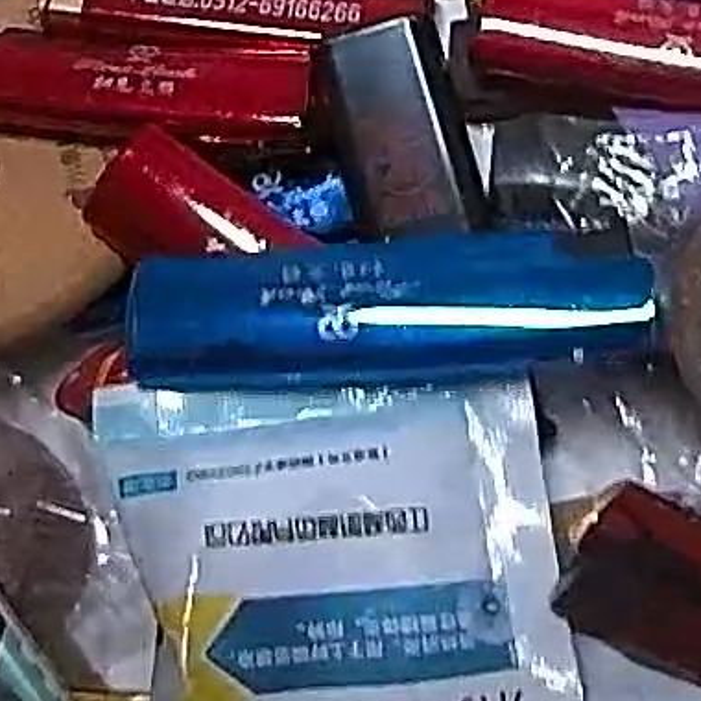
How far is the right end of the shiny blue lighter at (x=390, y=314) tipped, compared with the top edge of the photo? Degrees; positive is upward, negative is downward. 4
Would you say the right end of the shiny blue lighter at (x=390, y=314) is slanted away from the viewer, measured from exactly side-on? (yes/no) No
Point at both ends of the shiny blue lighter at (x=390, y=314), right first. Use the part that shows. (x=654, y=286) and (x=124, y=324)
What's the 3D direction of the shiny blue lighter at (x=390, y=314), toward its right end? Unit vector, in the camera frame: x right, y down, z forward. [0.98, -0.06, -0.18]
